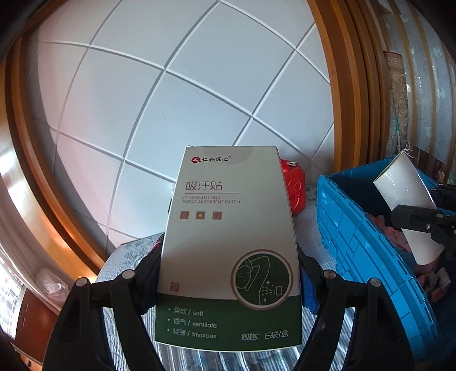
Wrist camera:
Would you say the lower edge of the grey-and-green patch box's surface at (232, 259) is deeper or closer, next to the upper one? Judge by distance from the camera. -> Closer
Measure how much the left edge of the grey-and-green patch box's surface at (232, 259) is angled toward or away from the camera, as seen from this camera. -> Away from the camera by 1 degree
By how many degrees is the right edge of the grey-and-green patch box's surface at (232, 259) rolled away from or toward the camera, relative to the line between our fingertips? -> Toward the camera by 3 degrees
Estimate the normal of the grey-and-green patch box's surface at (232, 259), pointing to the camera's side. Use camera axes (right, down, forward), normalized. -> x=-0.04, y=-0.59, z=-0.81
